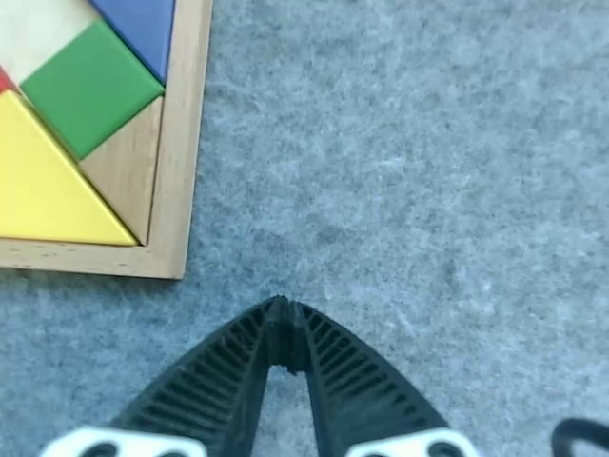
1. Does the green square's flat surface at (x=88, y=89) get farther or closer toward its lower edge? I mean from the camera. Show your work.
Normal (right, down, forward): x=-0.06, y=-0.13, z=-0.99
Result: closer
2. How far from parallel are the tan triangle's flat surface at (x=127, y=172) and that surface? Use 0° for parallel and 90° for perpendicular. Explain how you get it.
Normal (right, down, forward): x=-0.04, y=-0.11, z=-0.99
Other normal: x=-0.06, y=-0.13, z=-0.99
Result: 1 deg
